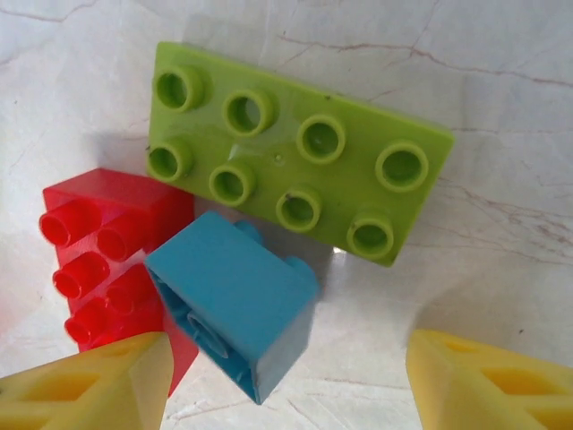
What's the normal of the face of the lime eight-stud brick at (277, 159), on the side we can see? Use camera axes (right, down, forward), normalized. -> [-0.26, 0.37, -0.89]
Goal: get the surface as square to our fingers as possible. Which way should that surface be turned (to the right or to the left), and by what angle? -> Turn it right by 15 degrees.
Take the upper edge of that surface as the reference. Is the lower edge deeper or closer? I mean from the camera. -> Deeper.
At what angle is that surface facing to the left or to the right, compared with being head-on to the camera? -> Left by 17 degrees.
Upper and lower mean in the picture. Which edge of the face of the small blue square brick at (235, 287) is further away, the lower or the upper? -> Upper.
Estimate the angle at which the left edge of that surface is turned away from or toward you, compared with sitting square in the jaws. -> Toward by 9 degrees.
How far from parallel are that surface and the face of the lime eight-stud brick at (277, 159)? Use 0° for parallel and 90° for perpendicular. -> 65 degrees.
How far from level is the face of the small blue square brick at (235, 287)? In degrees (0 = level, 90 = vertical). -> 66 degrees.
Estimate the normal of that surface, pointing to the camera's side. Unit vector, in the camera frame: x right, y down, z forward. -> [0.15, -0.61, -0.77]
